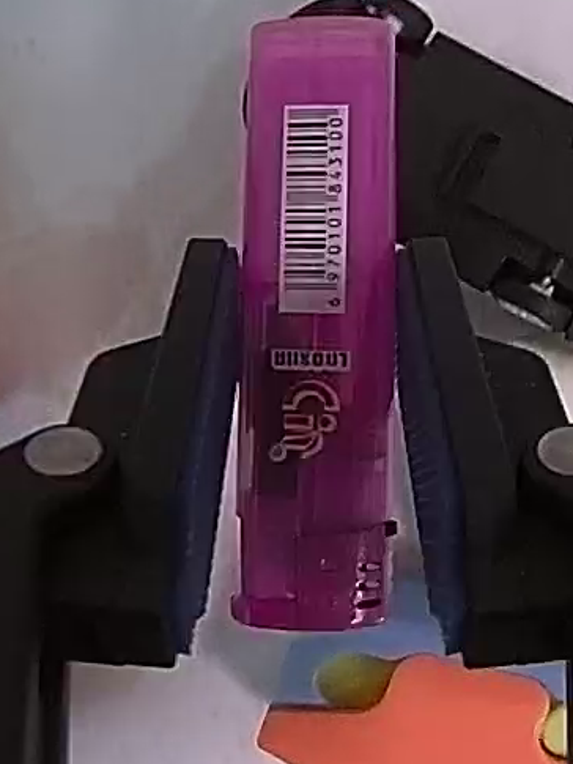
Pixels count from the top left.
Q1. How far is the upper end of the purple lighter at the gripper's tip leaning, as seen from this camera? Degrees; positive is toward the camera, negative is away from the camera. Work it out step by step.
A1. Ends: upper <321, 17>; lower <313, 631>
Axis, lower to upper (right, down, forward): [0.01, -0.99, -0.12]
Result: 4

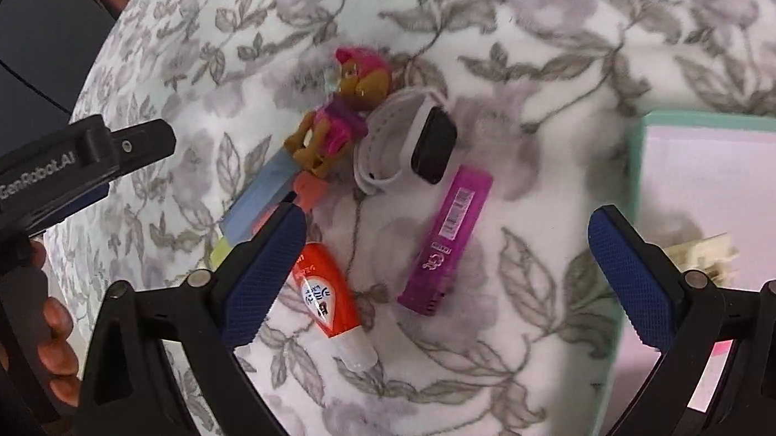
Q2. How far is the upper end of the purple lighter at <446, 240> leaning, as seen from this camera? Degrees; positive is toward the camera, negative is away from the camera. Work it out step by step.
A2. Ends: upper <476, 168>; lower <414, 311>
Axis, lower to upper (right, down, forward): [0.41, -0.91, -0.04]
Result: 2

